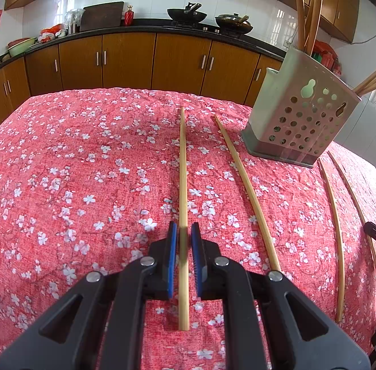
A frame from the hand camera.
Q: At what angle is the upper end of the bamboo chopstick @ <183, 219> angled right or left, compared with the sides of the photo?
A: 0 deg
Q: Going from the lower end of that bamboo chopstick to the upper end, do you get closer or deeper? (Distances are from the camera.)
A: deeper
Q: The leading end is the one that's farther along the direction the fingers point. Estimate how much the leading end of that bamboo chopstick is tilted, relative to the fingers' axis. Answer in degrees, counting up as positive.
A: 36
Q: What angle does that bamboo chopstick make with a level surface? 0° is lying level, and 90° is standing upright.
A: 0 deg
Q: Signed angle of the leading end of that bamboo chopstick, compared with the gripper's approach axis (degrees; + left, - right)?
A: 0
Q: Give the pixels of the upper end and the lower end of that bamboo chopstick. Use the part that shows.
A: <182, 107> and <184, 330>
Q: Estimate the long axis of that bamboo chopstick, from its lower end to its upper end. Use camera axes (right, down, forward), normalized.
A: [-0.02, -0.78, 0.63]
